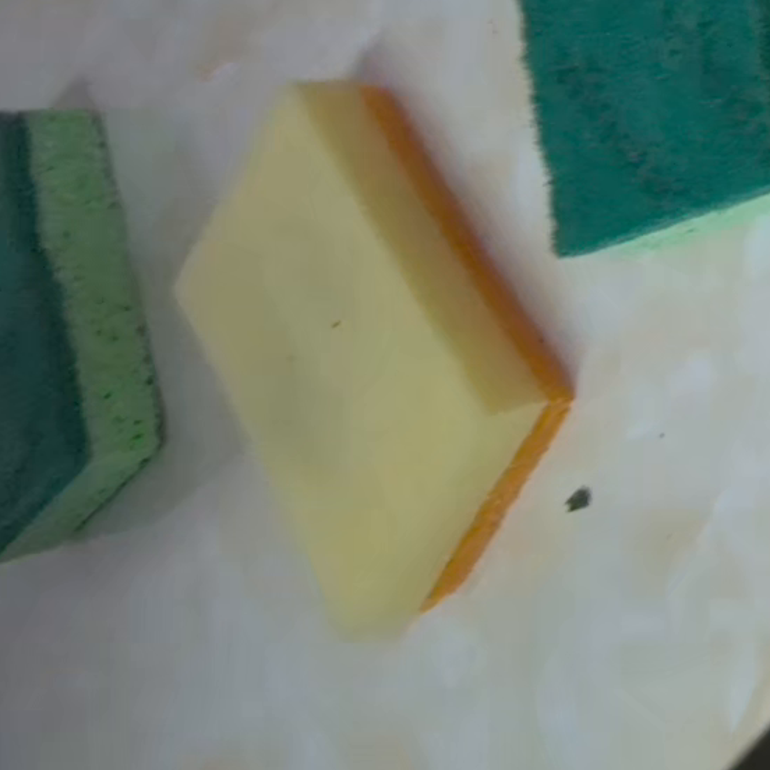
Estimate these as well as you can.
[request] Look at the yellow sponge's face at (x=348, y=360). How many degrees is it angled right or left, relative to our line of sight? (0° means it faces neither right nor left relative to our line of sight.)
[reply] 64 degrees left
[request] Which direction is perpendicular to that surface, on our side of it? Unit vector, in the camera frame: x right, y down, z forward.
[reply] [-0.89, 0.11, -0.45]
